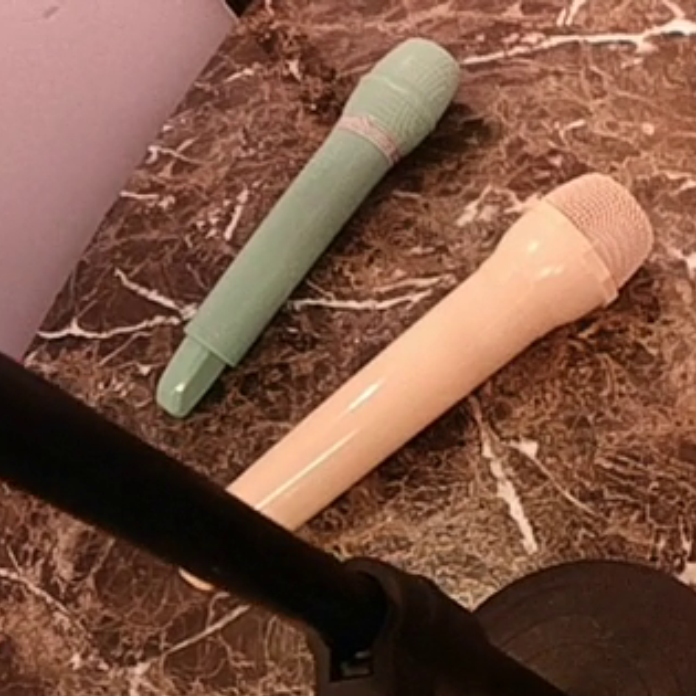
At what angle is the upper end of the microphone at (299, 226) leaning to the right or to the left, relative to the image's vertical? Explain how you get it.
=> Ends: upper (442, 48); lower (163, 409)
Result: 38 degrees right
